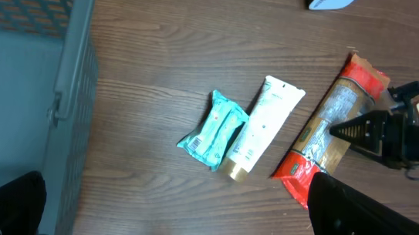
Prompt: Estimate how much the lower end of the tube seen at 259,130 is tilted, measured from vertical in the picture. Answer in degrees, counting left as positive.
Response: 33

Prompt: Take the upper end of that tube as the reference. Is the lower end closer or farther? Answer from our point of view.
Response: Closer.

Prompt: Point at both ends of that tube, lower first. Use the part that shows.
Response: 230,176 and 289,83

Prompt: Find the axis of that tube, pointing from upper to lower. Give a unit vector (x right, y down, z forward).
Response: x=-0.56, y=0.79, z=-0.26

